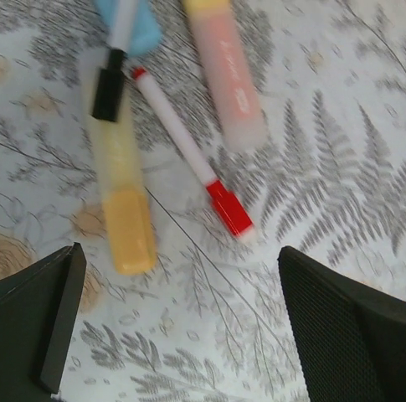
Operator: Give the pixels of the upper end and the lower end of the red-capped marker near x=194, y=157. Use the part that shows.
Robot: x=135, y=68 and x=251, y=242
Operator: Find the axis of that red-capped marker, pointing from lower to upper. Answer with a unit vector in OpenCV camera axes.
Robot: x=-0.55, y=-0.83, z=-0.06
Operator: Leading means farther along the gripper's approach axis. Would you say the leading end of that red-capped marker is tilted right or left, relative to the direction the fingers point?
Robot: left
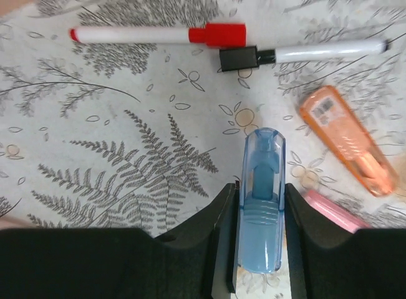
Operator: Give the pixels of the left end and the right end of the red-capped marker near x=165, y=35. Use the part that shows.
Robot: x=70, y=35 and x=245, y=35
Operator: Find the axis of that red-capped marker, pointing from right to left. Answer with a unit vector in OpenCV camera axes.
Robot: x=-0.97, y=-0.01, z=0.24
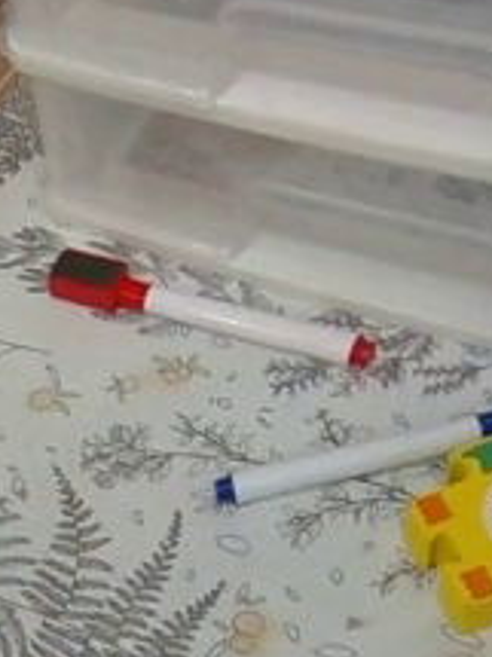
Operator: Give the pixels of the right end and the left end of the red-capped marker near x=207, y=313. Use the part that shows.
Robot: x=374, y=357 and x=49, y=272
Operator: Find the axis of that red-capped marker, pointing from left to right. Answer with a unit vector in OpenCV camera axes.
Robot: x=0.93, y=0.30, z=-0.21
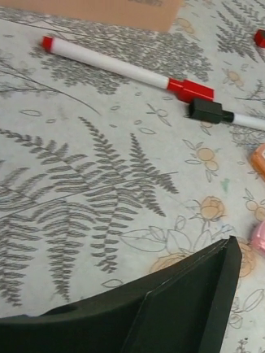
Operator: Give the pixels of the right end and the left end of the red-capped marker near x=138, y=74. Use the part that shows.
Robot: x=213, y=99 and x=42, y=40
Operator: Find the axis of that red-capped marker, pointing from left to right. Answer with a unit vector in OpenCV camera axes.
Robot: x=0.97, y=0.19, z=0.12
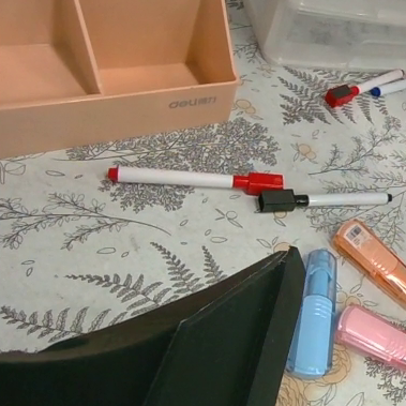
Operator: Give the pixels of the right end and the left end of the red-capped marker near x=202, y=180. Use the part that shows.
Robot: x=283, y=185 and x=107, y=173
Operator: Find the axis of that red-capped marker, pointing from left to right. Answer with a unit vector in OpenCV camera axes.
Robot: x=1.00, y=0.06, z=0.05
